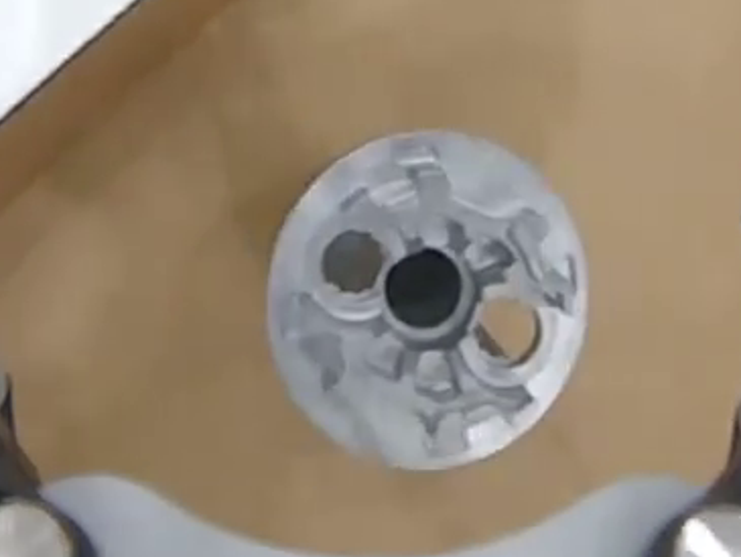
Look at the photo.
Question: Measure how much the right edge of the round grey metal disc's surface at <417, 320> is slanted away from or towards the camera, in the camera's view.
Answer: away by 4 deg

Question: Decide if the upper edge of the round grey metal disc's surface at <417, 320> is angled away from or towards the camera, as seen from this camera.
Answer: towards

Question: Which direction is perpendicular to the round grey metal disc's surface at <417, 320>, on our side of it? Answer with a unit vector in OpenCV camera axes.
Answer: x=0.02, y=0.26, z=-0.97

